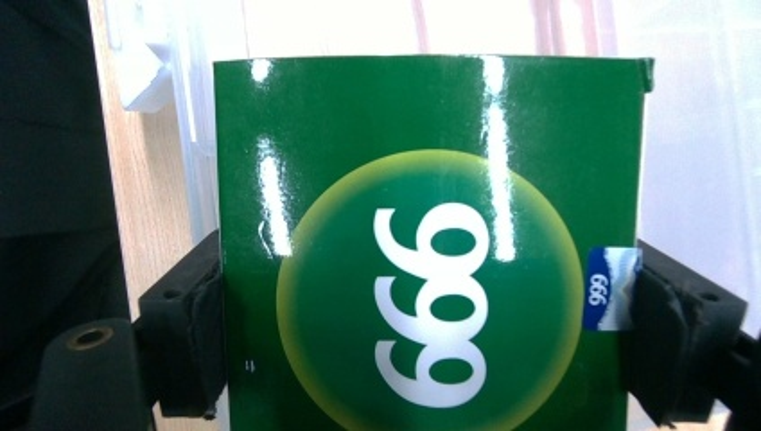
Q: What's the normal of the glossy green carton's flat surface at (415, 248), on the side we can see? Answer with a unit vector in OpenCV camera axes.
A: [0.00, 0.11, -0.99]
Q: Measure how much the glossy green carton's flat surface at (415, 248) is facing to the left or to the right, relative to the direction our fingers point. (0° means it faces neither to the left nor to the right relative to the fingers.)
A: 0°.
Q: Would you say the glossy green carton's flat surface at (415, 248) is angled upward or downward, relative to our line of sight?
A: Downward.
